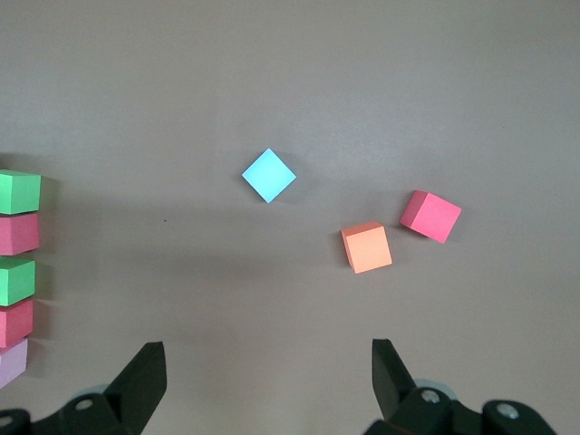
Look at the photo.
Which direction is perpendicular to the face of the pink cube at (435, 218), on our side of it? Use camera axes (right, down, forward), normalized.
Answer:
x=-0.02, y=0.12, z=-0.99
